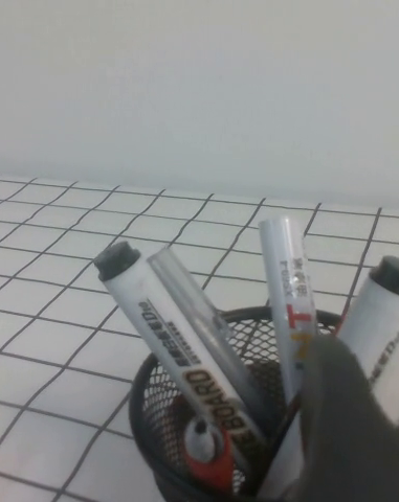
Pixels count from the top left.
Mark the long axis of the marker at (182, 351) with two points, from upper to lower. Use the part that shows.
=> (107, 248) and (262, 462)
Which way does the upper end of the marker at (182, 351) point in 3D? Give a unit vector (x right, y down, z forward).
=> x=-0.54, y=-0.80, z=-0.27
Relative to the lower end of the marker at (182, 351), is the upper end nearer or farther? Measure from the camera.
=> Nearer.
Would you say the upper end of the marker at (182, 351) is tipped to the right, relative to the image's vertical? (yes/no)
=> No.
